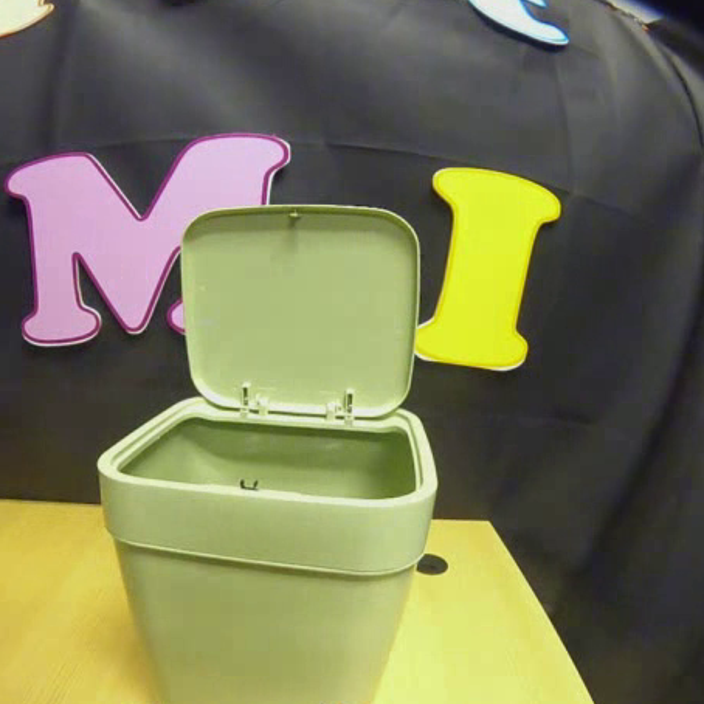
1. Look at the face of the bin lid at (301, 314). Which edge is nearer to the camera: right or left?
the right edge
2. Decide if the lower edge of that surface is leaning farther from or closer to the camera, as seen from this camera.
farther from the camera
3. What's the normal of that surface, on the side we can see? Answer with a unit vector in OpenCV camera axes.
[-0.10, 0.22, -0.97]
